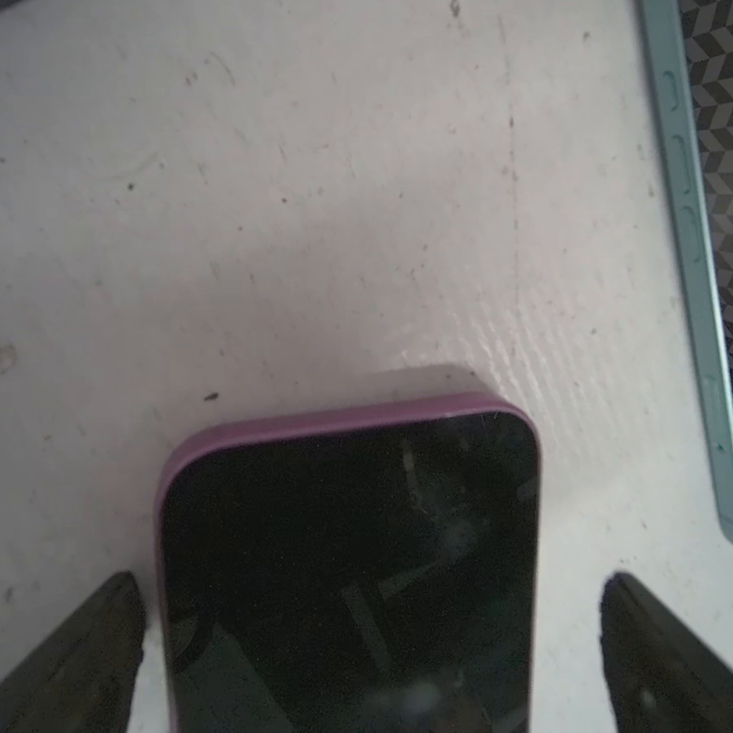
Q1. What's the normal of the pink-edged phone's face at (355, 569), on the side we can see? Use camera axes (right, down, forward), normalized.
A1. x=0.29, y=0.26, z=-0.92

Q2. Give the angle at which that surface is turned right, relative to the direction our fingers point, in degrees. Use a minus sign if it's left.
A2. 16

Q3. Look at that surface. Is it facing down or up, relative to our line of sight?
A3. down

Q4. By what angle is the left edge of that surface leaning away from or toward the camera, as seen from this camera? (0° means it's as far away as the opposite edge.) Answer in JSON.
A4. {"direction": "toward", "degrees": 19}

